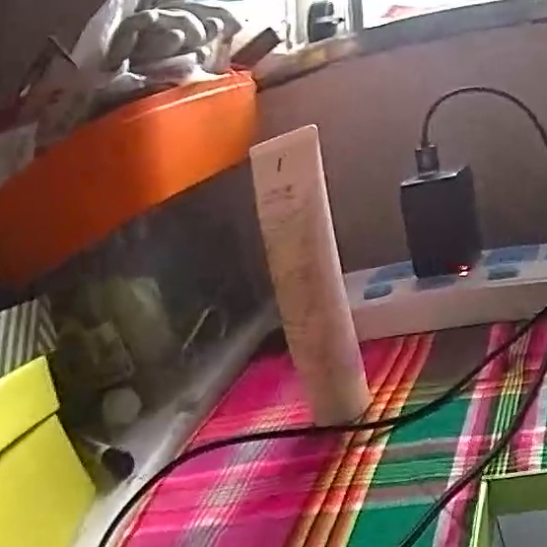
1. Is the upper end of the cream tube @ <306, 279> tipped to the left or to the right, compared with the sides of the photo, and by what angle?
to the left by 12°
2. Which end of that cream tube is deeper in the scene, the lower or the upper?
the lower end
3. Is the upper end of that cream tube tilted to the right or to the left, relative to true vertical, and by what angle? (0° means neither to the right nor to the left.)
to the right by 2°
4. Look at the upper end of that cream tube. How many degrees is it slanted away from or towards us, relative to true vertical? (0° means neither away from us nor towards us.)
away from us by 4°
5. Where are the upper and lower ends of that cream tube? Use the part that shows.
<282, 133> and <344, 424>
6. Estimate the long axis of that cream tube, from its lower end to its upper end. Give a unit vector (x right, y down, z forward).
(-0.29, -0.94, -0.15)
